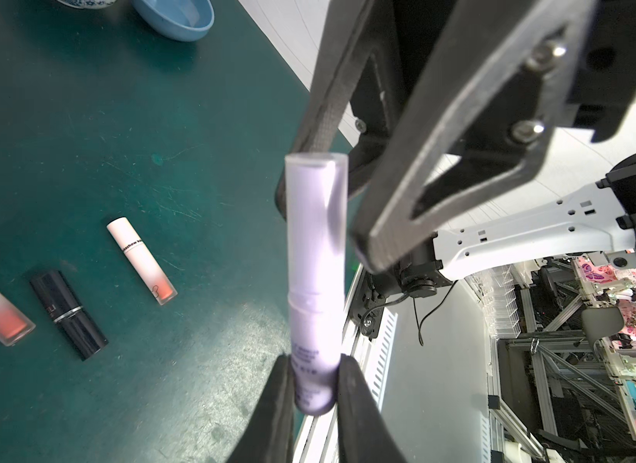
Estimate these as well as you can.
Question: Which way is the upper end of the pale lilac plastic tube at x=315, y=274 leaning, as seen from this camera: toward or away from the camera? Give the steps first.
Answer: Ends: upper x=315, y=153; lower x=314, y=415
Axis, lower to upper (right, down, forward): [0.01, -0.96, -0.28]
Result: Toward.

